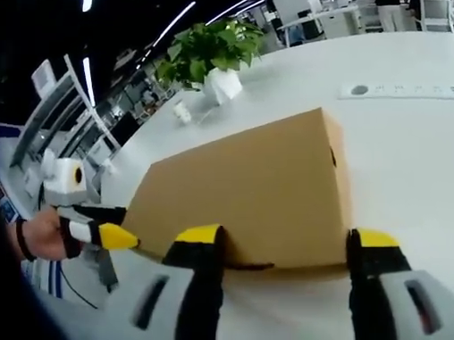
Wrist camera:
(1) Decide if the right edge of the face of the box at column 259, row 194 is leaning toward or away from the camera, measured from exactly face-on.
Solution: toward
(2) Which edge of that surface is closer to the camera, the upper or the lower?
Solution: lower
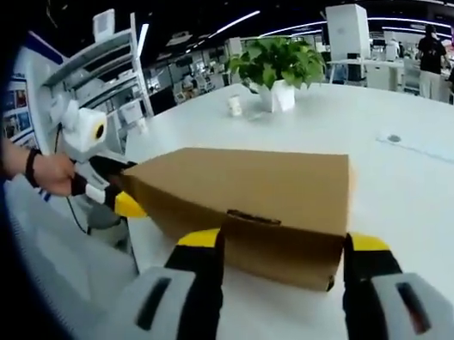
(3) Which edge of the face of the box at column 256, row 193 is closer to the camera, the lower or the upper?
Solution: lower
